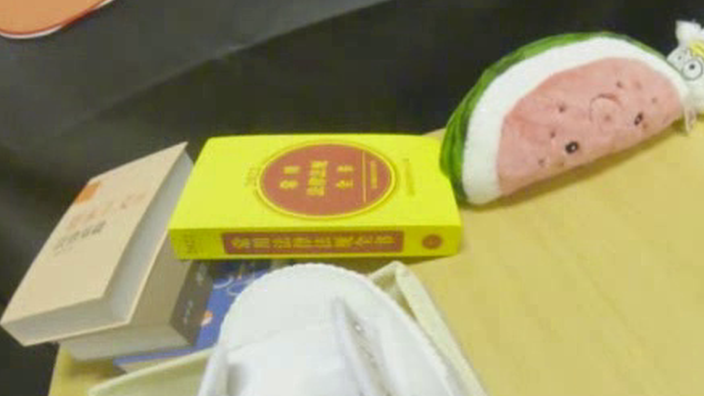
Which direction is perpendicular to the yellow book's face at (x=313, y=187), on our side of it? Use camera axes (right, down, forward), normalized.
[0.00, -0.75, -0.66]
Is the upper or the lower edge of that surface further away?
the upper edge
